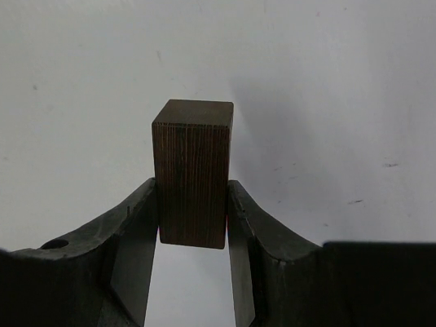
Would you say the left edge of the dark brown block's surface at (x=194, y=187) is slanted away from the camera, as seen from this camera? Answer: yes
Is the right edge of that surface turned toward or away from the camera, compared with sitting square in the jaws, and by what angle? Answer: toward the camera by 7 degrees
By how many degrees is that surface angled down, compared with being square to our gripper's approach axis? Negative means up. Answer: -23
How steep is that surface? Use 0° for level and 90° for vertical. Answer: 3 degrees
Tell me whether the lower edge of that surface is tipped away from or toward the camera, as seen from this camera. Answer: away from the camera
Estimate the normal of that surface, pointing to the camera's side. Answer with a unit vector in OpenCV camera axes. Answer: (-0.10, 0.51, -0.86)
